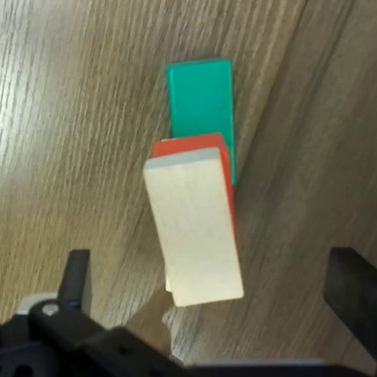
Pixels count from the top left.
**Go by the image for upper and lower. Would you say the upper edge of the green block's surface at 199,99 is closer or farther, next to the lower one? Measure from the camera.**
Closer.

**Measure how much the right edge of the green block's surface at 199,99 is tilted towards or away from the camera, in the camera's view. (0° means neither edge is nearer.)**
6 degrees away.

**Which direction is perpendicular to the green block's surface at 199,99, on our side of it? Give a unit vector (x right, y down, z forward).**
x=0.08, y=0.34, z=-0.94

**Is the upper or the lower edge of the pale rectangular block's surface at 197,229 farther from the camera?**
Lower.

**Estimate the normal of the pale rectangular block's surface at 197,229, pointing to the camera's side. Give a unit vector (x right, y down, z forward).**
x=0.05, y=0.30, z=-0.95

